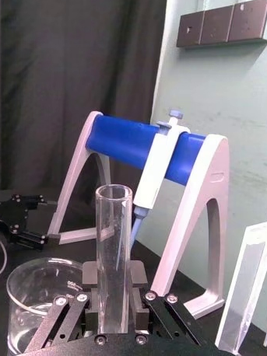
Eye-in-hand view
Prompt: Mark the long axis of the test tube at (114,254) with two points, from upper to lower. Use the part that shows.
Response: (113,184) and (114,333)

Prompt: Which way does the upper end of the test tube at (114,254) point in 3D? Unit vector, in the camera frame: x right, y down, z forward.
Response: x=0.01, y=-0.97, z=-0.26

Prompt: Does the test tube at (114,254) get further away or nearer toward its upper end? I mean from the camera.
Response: Nearer.

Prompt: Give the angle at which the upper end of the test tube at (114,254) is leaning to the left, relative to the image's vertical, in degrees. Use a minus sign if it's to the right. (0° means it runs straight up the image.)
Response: 1

